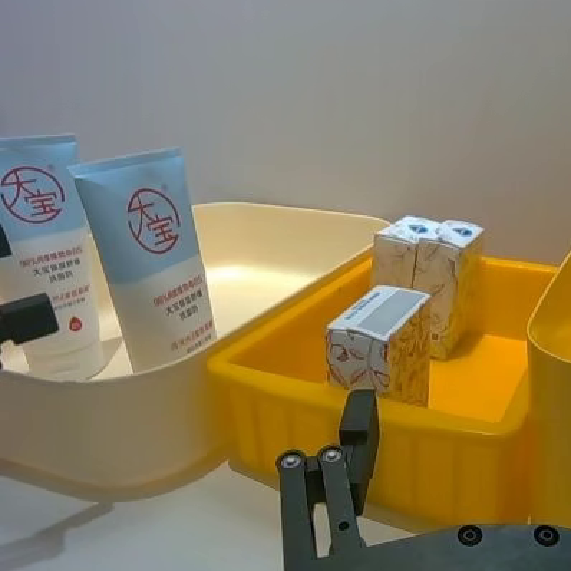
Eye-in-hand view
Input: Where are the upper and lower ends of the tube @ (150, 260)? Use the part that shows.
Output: (118, 154) and (180, 360)
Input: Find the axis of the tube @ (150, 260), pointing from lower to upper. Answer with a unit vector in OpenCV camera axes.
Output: (-0.21, -0.95, -0.21)
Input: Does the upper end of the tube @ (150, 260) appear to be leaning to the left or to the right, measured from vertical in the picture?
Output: Left.
